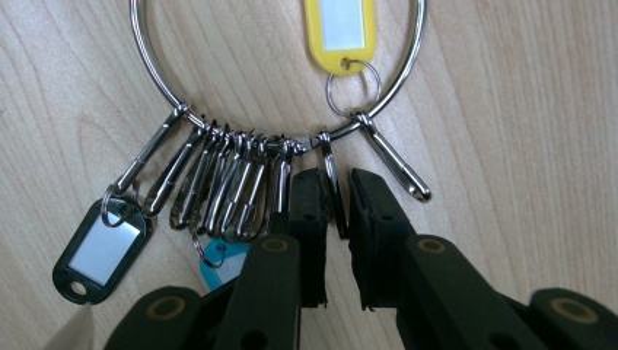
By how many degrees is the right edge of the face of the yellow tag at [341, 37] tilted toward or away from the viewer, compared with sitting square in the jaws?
away from the viewer by 5 degrees
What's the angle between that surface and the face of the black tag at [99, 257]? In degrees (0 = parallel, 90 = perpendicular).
5 degrees
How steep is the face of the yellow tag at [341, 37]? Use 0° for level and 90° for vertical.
4 degrees
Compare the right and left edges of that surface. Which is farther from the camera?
the right edge
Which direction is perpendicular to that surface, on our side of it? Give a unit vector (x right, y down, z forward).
x=0.09, y=0.19, z=-0.98
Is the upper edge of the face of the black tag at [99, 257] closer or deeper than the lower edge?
closer
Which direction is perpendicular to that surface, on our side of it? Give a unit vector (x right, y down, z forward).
x=0.04, y=0.25, z=-0.97
